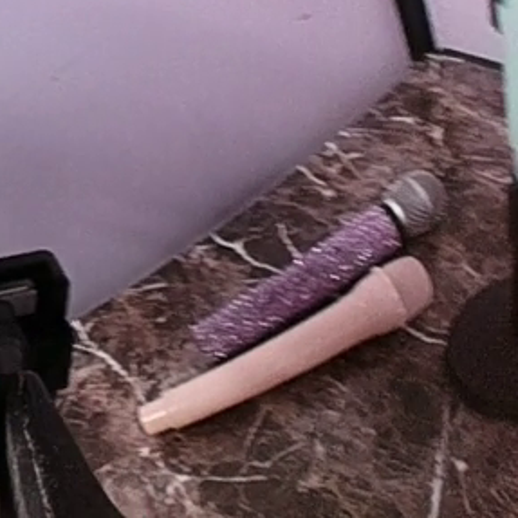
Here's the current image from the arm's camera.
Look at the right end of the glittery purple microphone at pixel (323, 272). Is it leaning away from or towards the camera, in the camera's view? Away.
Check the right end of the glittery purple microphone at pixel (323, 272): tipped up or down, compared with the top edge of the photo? Up.
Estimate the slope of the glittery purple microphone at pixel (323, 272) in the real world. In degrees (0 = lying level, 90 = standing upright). 3 degrees.
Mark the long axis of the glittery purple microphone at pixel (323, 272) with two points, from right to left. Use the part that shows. (440, 182) and (200, 350)
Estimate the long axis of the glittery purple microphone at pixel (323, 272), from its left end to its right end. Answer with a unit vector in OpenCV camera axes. (0.85, -0.52, 0.12)
